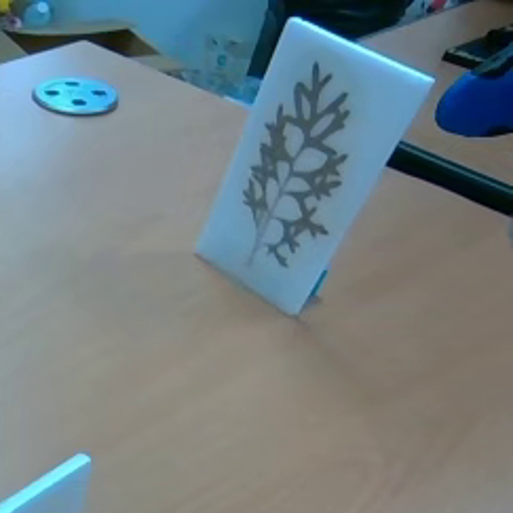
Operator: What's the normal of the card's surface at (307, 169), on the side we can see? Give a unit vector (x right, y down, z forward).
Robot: x=-0.50, y=0.05, z=-0.87
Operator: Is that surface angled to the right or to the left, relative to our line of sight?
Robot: to the left
